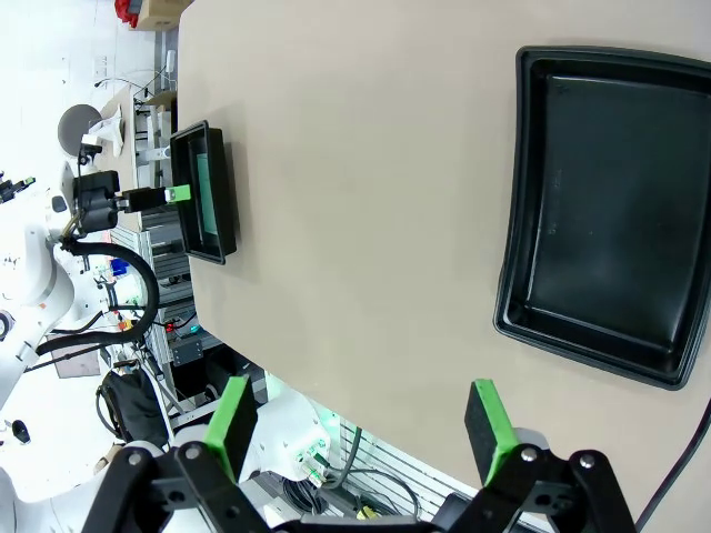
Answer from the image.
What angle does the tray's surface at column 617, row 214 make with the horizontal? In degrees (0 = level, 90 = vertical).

1 degree

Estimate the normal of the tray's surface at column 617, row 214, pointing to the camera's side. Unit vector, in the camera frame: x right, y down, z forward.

x=-0.69, y=0.20, z=-0.70

